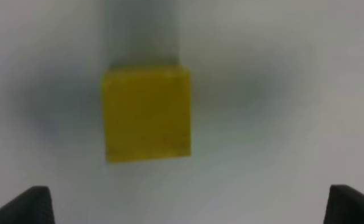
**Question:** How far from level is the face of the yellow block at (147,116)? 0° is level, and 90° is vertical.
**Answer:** 2 deg

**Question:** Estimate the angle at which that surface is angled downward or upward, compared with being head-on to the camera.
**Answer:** 10 deg downward

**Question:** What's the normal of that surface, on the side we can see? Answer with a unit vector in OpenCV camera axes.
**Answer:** (0.14, 0.17, -0.98)

